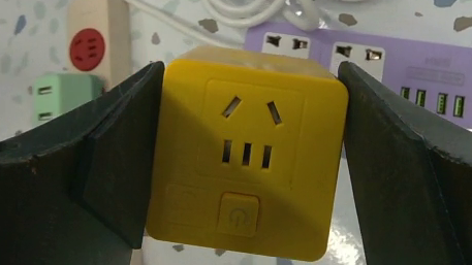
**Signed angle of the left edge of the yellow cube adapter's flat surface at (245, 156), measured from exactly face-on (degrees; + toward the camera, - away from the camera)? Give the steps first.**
Normal (right, down, forward): x=-0.07, y=0.24, z=-0.97
Result: -3

